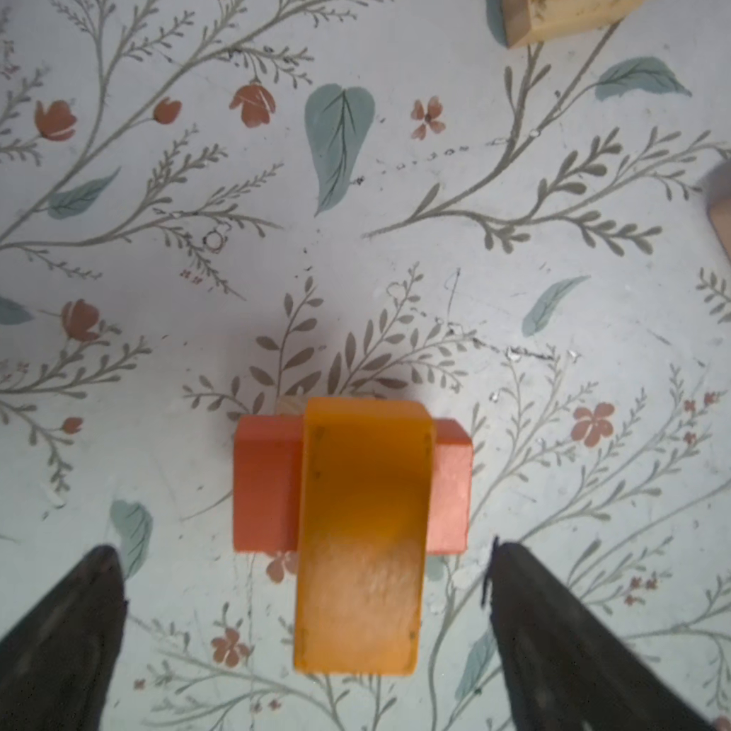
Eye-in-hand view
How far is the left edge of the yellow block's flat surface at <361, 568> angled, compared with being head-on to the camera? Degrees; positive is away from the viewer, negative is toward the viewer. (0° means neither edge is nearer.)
-7

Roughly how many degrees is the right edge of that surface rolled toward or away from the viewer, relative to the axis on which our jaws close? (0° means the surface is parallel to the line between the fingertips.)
0°.

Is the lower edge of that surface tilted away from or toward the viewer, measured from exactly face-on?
Away.

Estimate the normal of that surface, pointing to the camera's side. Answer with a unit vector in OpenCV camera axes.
x=0.12, y=0.29, z=-0.95

